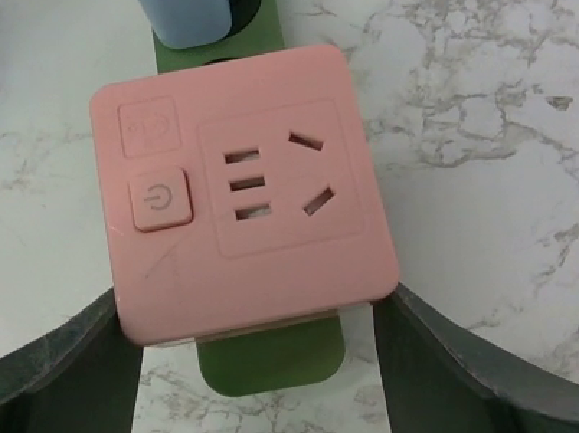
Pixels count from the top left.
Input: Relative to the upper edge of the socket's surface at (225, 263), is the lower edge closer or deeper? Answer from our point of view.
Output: Closer.
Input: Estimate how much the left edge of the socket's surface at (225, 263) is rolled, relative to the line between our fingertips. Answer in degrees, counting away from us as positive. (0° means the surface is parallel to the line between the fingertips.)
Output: 1
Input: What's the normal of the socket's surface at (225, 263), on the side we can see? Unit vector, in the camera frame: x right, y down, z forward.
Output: [0.01, -0.24, -0.97]
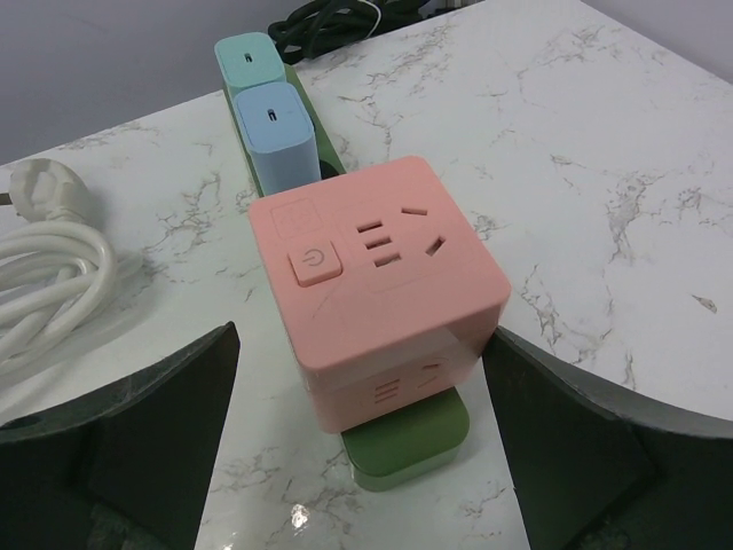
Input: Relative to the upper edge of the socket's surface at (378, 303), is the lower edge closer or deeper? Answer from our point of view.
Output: Closer.
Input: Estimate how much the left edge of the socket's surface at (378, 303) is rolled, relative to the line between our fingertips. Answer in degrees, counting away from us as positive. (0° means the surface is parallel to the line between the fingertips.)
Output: -1
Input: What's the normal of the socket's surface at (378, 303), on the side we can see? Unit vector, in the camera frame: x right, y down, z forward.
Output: [0.02, -0.54, -0.84]
